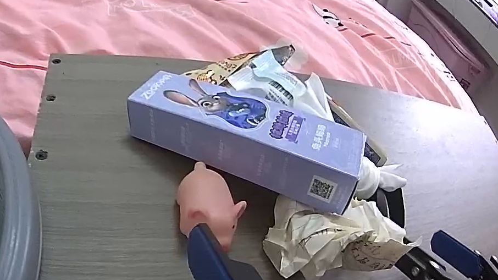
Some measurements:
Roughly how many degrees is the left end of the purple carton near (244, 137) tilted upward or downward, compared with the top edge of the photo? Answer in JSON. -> {"direction": "up", "degrees": 20}
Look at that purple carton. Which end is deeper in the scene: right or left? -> The left end
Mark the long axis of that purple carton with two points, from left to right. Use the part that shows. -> (127, 98) and (357, 181)
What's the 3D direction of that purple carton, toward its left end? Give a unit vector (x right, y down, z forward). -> x=-0.93, y=-0.32, z=0.19
